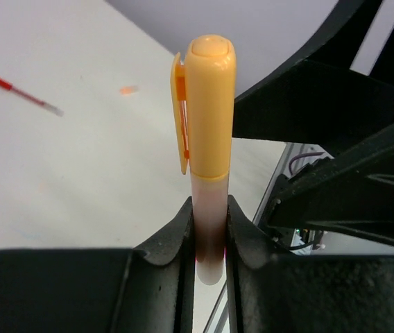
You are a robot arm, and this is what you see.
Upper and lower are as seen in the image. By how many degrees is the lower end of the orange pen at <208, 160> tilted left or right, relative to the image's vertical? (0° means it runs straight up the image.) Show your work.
Ends: lower <212, 284>; upper <204, 35>
Result: 2° right

